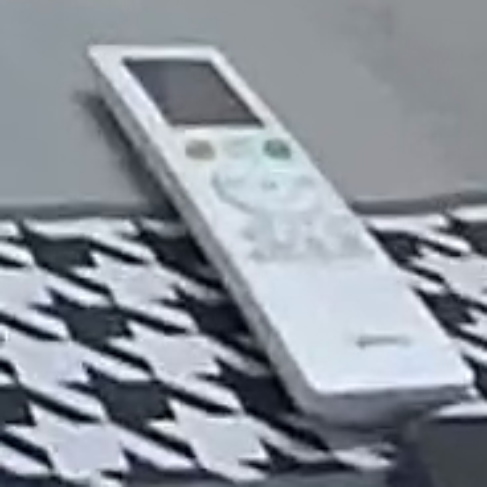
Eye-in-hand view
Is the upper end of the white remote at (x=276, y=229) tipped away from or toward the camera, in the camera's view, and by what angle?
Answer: 50° away
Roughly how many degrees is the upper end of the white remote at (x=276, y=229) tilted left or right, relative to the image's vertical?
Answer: 37° left
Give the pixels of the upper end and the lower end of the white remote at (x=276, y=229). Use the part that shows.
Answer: (x=119, y=29) and (x=422, y=435)
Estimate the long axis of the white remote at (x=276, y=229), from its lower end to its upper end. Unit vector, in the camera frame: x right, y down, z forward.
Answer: x=-0.40, y=-0.52, z=0.76
